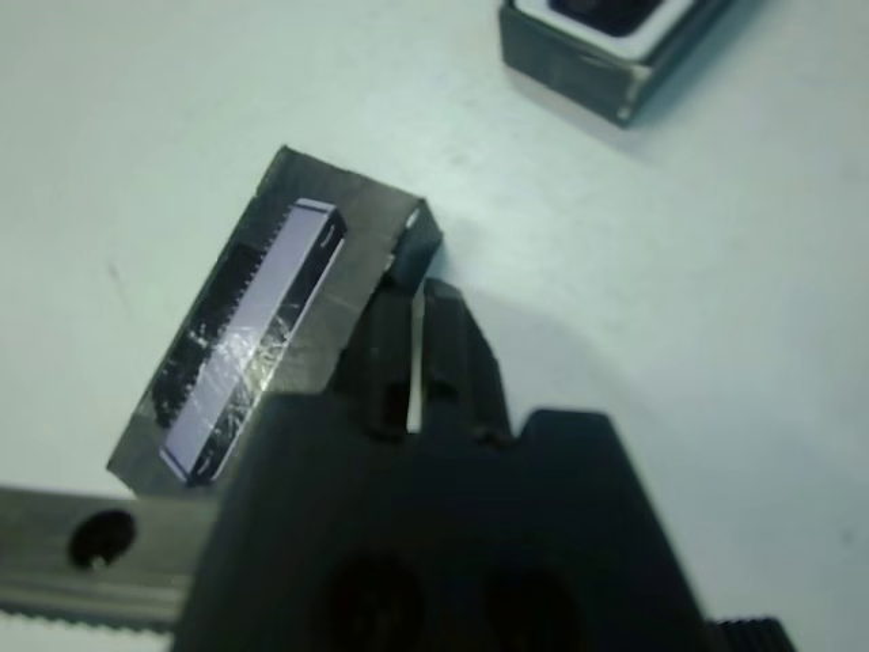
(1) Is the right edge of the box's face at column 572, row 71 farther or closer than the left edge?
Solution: closer
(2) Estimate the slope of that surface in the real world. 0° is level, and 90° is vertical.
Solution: 85 deg
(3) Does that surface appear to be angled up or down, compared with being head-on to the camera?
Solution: down
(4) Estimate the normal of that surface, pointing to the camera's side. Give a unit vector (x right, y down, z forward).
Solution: (-0.68, 0.73, -0.06)
